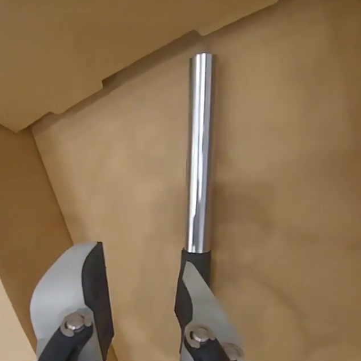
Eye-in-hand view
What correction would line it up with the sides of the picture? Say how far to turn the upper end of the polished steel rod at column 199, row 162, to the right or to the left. Turn it 1 degree left
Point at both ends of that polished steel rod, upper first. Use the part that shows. column 201, row 53 and column 197, row 253
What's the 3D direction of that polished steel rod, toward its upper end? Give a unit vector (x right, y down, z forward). (-0.02, -1.00, -0.02)
